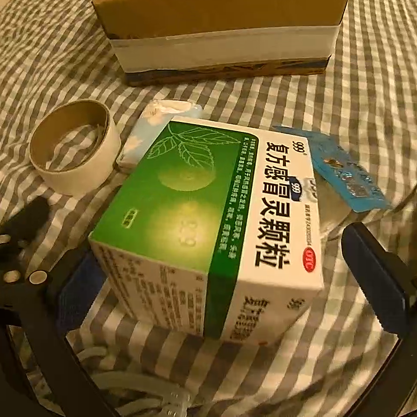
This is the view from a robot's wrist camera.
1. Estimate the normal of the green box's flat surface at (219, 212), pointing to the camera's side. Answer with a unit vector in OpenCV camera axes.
[-0.01, -0.63, -0.78]
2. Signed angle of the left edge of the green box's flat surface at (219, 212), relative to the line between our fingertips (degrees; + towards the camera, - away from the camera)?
3
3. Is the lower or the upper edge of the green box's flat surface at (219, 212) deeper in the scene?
upper
